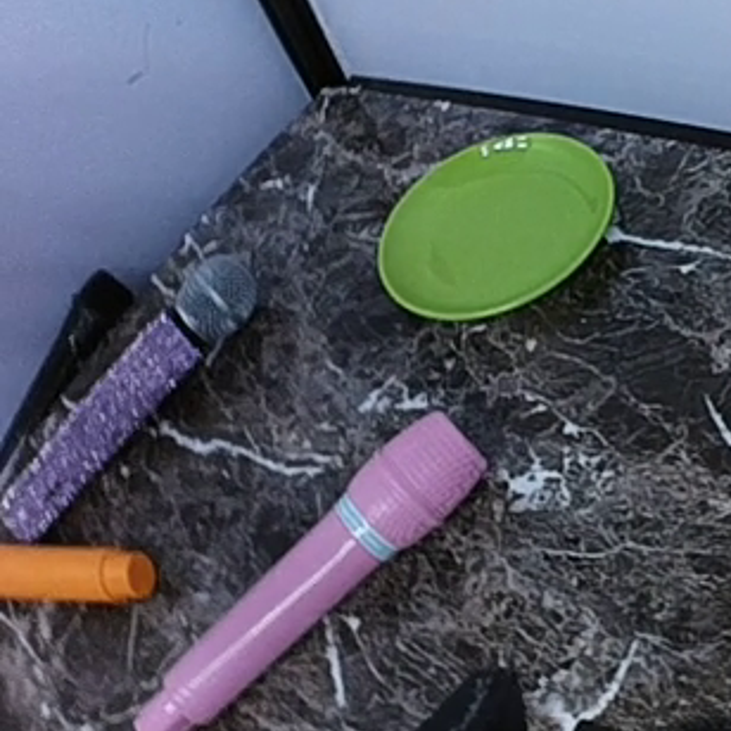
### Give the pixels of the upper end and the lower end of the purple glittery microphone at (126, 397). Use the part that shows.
(246, 267) and (13, 535)

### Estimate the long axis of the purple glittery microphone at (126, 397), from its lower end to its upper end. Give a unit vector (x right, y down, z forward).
[0.71, -0.71, 0.00]

